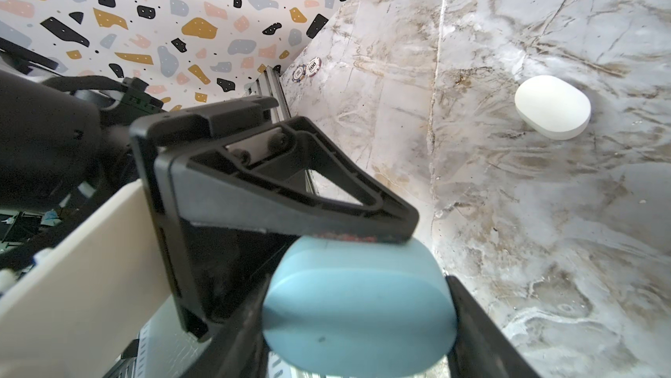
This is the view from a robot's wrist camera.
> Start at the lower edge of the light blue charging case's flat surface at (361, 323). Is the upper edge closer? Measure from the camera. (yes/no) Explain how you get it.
Normal (right, down, forward): (-0.11, 0.39, -0.92)
Result: yes
